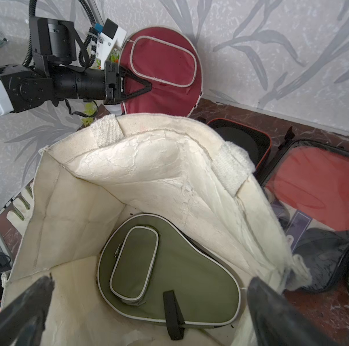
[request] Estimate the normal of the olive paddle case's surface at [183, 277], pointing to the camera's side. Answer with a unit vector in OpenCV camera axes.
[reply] x=-0.12, y=-0.56, z=-0.82
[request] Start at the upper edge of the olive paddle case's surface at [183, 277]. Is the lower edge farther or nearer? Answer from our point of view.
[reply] Nearer.
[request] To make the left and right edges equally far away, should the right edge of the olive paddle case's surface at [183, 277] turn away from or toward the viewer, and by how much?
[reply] Turn it 4° away from the viewer.
